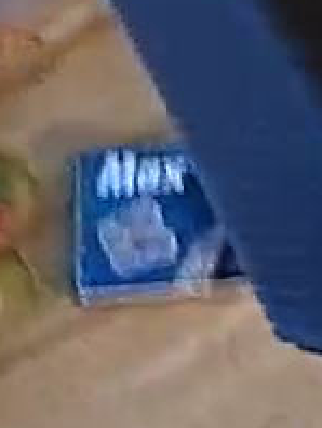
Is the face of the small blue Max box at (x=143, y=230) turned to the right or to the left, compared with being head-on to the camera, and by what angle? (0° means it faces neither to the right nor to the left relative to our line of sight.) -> 11° right
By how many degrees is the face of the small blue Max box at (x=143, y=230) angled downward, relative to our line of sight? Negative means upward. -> -13
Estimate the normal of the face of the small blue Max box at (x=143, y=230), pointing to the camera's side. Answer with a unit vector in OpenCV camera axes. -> x=0.20, y=-0.23, z=-0.95
